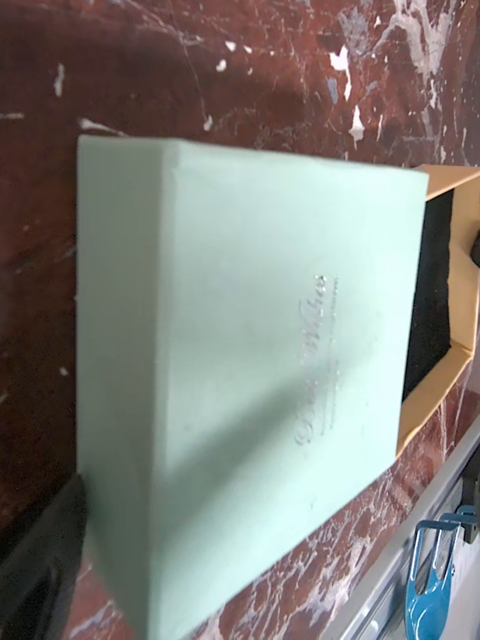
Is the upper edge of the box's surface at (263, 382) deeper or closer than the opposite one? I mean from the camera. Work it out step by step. Normal (right, down, forward): x=0.64, y=0.28, z=-0.72
Result: Closer.
